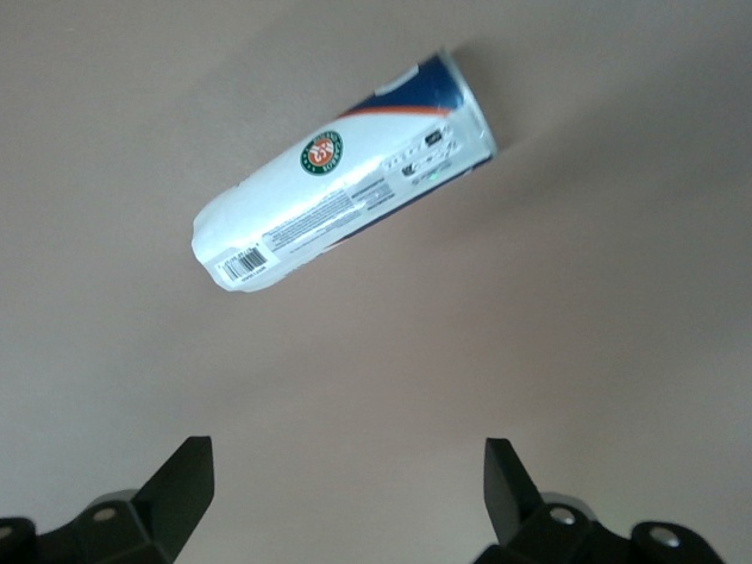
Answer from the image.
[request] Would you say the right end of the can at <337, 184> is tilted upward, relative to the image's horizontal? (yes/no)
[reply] Yes.
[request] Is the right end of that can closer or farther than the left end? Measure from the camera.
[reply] Closer.
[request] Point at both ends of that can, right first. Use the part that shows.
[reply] <473, 96> and <205, 269>
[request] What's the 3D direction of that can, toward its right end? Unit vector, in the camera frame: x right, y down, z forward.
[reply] [0.84, -0.46, -0.29]
